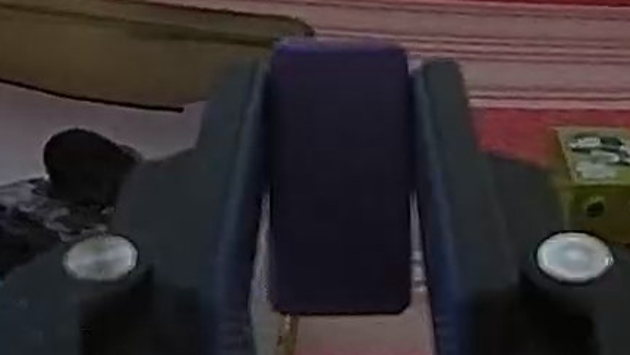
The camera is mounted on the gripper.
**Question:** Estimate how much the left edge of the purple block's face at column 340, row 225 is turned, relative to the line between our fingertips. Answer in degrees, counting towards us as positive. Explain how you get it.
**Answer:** Normal (right, down, forward): [0.00, 0.26, -0.96]
Line between the fingertips: [1.00, 0.01, -0.01]
Result: 1

